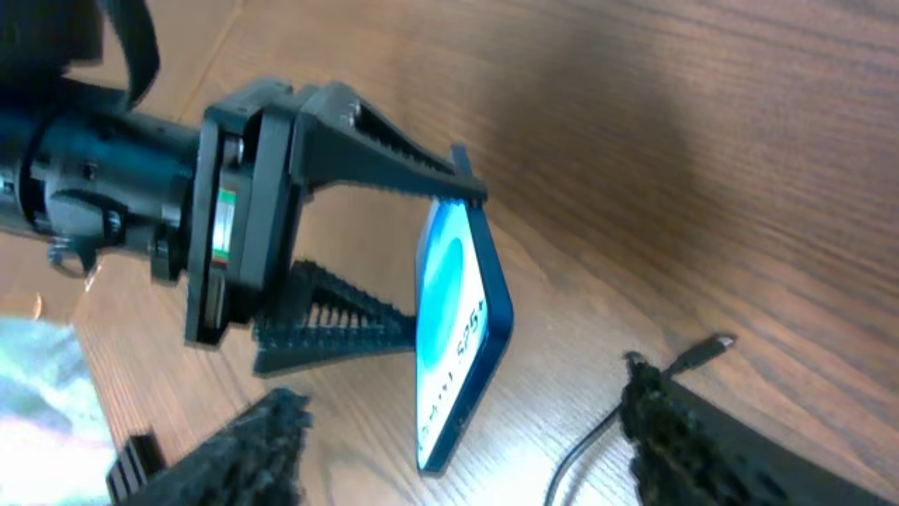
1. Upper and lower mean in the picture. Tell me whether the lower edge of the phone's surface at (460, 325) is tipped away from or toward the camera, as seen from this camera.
Toward.
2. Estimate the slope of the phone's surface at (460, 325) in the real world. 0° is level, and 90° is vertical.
41 degrees.
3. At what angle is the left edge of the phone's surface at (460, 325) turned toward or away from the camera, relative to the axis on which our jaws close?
71 degrees away.
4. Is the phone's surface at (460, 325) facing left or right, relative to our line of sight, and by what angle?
72 degrees left.
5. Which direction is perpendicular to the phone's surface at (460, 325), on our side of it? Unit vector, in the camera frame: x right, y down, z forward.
[-0.94, -0.23, -0.24]
